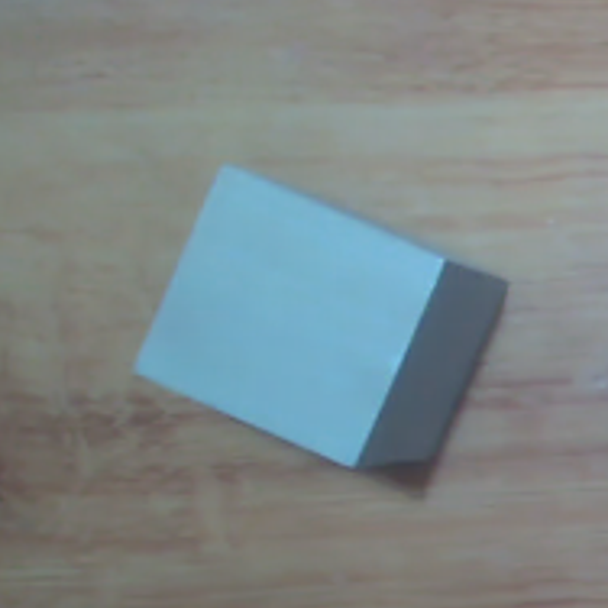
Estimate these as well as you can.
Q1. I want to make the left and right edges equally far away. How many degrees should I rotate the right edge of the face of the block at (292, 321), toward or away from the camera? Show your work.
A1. Normal (right, down, forward): x=-0.36, y=-0.08, z=-0.93
Result: turn it 21° away from the camera

